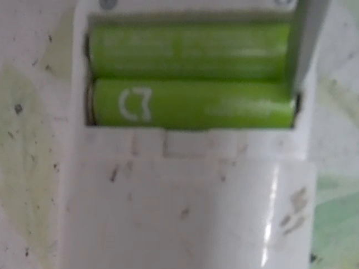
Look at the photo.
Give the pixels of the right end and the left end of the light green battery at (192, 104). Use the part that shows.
(295, 106) and (91, 103)

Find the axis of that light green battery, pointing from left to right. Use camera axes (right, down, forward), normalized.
x=0.99, y=0.03, z=-0.12

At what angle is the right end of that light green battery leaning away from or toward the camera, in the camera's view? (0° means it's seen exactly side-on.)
Toward the camera by 5°

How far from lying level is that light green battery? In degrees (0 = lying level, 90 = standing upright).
19°

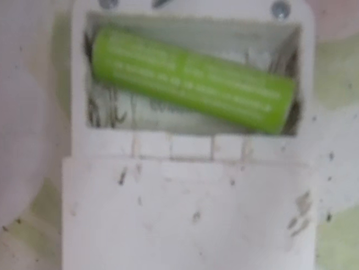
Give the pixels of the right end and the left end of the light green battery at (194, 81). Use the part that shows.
(290, 112) and (92, 49)

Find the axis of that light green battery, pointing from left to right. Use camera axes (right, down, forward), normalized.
x=0.95, y=0.26, z=-0.17

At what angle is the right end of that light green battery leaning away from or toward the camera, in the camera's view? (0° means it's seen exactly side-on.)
Toward the camera by 10°

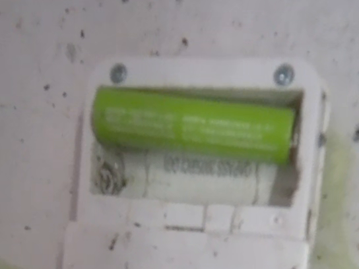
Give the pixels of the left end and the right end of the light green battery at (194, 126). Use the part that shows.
(91, 112) and (292, 139)

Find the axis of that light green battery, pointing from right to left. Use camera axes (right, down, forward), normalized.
x=-0.94, y=-0.09, z=0.32

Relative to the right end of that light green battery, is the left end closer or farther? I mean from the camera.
Farther

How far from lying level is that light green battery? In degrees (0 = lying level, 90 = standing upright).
2°

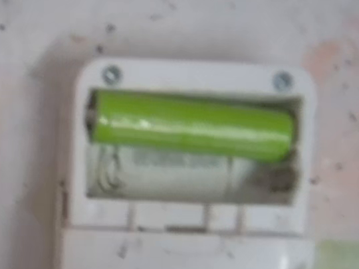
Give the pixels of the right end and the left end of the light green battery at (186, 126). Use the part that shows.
(294, 140) and (92, 114)

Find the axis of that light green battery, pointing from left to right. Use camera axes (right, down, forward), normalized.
x=0.94, y=0.16, z=0.31

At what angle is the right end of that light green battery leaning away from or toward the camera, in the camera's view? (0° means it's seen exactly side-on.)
Away from the camera by 20°

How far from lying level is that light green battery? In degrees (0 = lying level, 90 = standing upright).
0°

